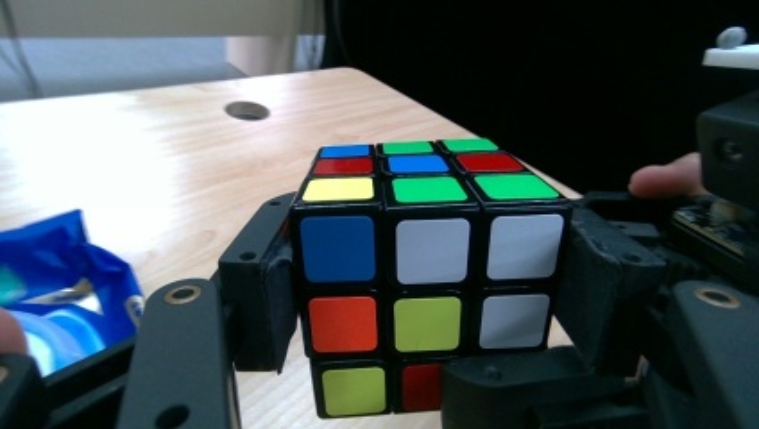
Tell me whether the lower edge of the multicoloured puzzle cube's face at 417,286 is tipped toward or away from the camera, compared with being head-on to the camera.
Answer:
Away.
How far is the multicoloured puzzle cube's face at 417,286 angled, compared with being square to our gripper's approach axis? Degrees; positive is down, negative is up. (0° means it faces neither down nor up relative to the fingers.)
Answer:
0
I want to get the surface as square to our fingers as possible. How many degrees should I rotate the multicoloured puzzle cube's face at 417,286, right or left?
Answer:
Turn it left by 1 degree.
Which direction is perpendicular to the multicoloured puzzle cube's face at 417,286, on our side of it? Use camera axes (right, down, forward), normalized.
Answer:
[0.02, 0.31, -0.95]
